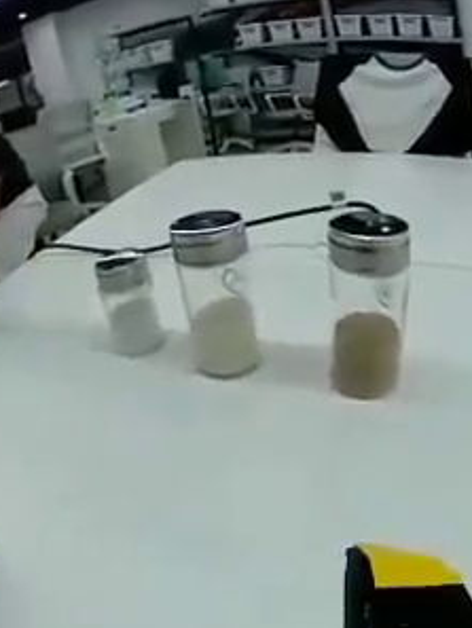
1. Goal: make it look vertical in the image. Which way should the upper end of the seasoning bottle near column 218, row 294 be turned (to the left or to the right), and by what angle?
turn it 8° to the right
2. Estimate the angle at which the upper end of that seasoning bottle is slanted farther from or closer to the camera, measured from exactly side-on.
29° closer to the camera
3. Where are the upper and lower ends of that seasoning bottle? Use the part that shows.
column 206, row 211 and column 229, row 377
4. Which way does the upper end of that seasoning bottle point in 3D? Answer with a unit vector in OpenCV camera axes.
x=-0.10, y=-0.86, z=-0.50
